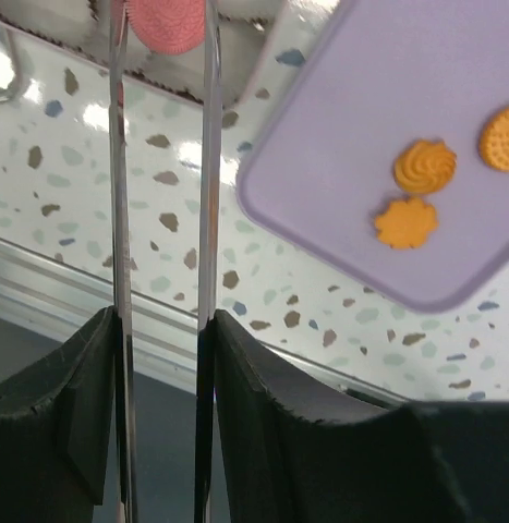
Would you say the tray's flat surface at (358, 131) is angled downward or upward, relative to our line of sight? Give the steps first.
Normal (right, down, forward): (0.02, 0.44, -0.90)
Result: downward
